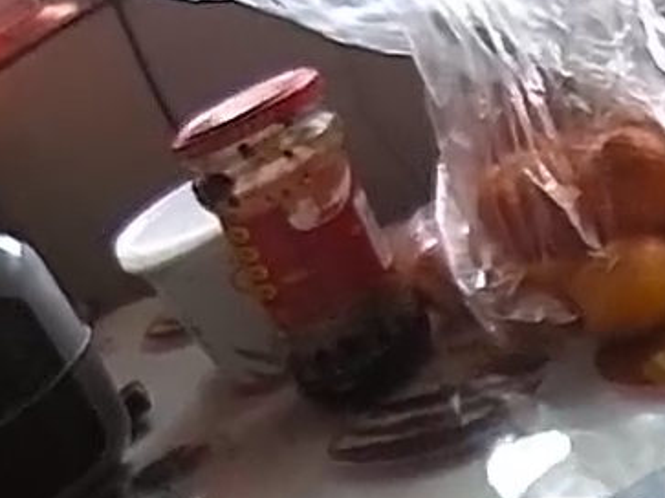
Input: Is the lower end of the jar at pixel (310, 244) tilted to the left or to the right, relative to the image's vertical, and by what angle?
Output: Right by 26 degrees.
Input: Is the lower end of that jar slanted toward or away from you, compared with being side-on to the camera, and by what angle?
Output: Away by 16 degrees.
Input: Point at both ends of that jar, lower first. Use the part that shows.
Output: (386, 395) and (238, 93)
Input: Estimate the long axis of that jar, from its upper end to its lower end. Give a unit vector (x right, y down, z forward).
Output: [0.43, 0.86, 0.28]
